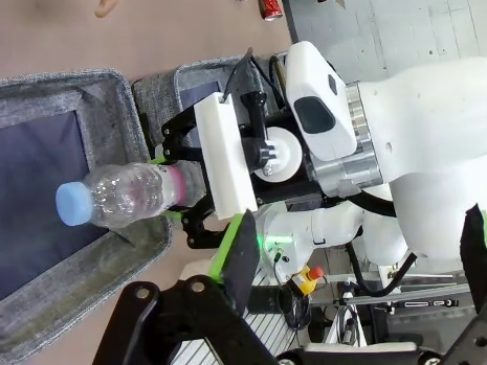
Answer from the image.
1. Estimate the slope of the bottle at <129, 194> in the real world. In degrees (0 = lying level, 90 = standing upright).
12 degrees.
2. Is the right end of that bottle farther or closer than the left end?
Farther.
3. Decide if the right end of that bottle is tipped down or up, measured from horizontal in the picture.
Up.
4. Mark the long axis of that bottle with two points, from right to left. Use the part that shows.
<203, 177> and <57, 209>
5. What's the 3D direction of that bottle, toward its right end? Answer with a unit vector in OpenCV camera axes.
x=0.66, y=-0.19, z=0.73
